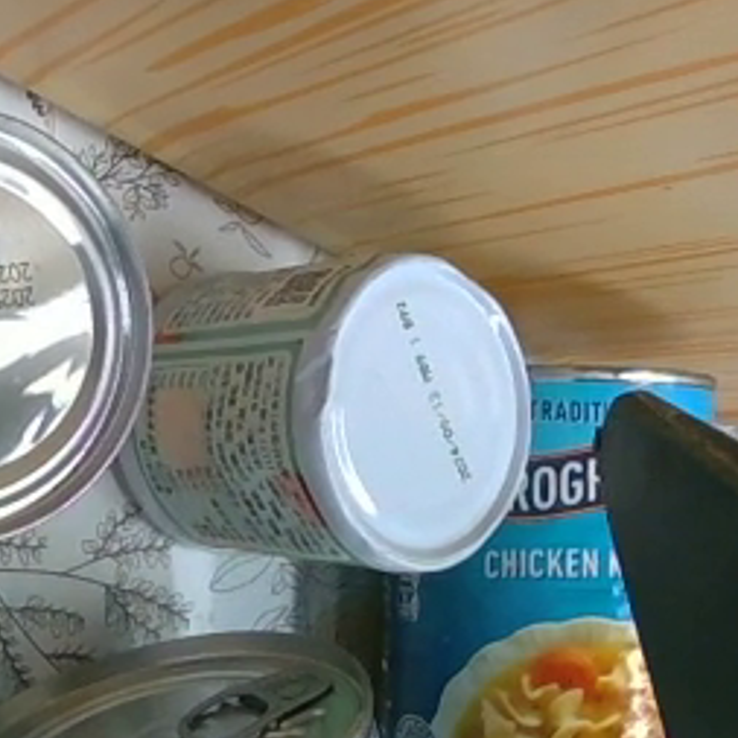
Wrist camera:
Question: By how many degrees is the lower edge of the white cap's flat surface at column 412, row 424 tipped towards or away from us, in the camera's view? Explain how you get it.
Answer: Normal (right, down, forward): [0.70, -0.04, -0.72]
Result: 0°

